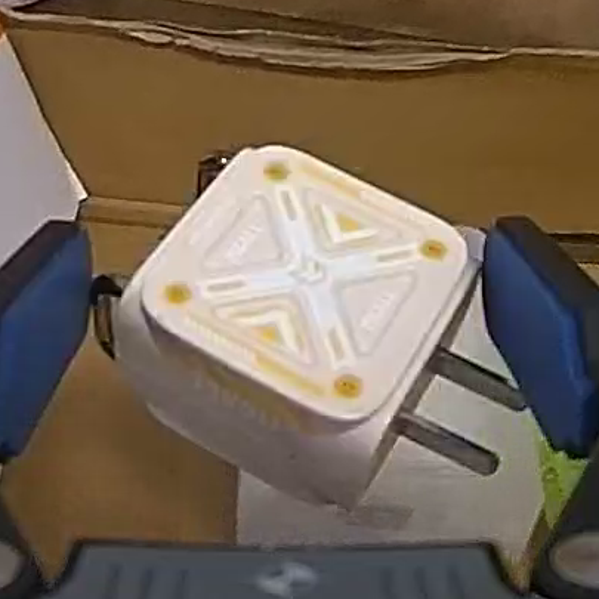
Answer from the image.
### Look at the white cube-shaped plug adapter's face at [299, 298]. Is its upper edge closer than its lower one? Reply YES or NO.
NO

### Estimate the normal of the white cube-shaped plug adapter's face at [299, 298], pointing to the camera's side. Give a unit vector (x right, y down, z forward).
[0.08, -0.63, -0.77]

